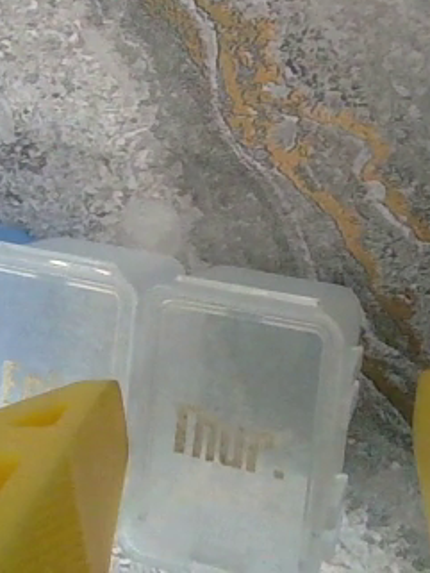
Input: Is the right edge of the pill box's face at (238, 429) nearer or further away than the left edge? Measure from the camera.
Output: Nearer
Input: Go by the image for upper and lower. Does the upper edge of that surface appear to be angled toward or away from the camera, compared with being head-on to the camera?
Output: Toward the camera
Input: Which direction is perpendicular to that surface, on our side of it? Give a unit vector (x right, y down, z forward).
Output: (-0.32, 0.23, -0.92)
